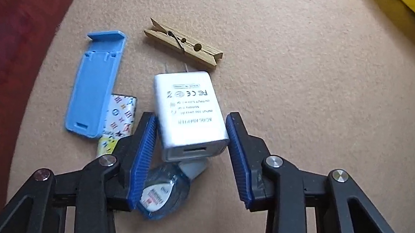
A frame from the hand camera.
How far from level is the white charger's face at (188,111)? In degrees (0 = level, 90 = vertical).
21 degrees
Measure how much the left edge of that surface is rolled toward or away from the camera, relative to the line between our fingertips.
5 degrees toward
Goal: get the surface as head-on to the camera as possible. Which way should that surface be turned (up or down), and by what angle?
turn it 28 degrees down
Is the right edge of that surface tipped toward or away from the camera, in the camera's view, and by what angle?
6 degrees away
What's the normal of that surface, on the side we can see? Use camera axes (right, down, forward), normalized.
x=0.16, y=-0.44, z=-0.88
